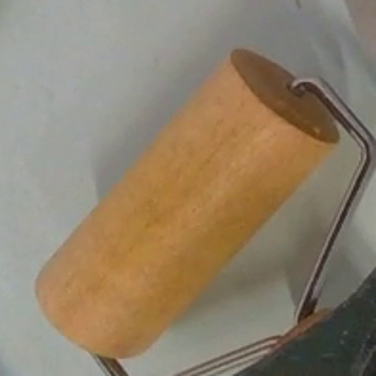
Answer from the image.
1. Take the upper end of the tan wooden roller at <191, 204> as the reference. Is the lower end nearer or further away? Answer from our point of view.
further away
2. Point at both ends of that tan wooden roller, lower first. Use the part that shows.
<70, 339> and <300, 83>
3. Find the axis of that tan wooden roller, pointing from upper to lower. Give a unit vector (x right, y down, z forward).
[-0.59, 0.70, 0.41]
